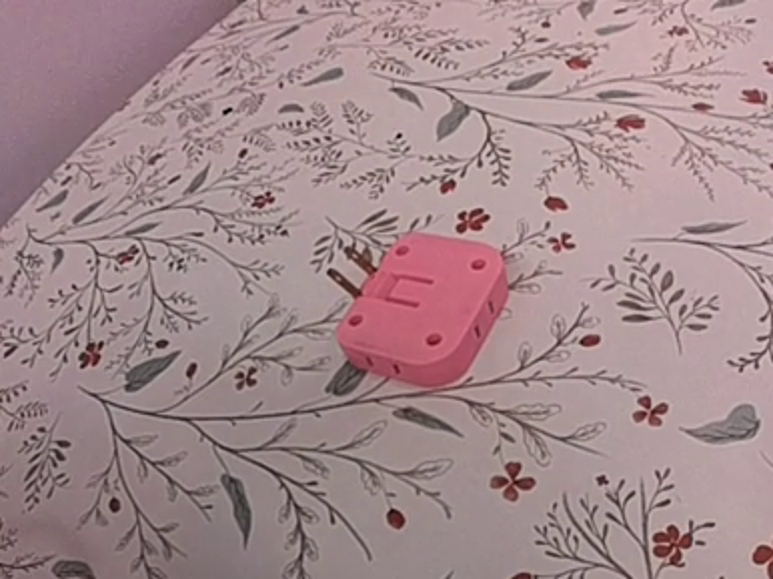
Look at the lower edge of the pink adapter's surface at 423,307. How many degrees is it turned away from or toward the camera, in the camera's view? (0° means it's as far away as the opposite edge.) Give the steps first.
Normal (right, down, forward): x=-0.30, y=-0.66, z=-0.69
Result: toward by 42 degrees
